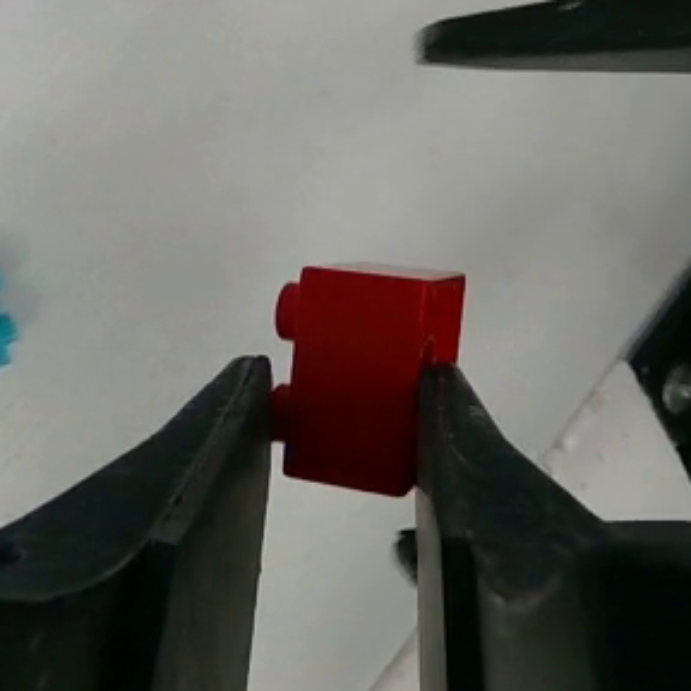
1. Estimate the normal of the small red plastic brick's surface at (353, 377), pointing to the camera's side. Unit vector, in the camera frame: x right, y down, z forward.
[-0.24, 0.07, -0.97]
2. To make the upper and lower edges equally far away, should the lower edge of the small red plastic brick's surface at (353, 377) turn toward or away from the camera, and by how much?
turn it toward the camera by 6°
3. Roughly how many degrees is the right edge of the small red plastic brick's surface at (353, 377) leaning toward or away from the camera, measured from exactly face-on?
toward by 13°
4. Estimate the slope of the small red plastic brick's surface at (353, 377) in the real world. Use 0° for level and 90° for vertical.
51°
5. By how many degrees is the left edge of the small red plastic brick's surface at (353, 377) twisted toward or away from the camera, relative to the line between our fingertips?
away by 12°
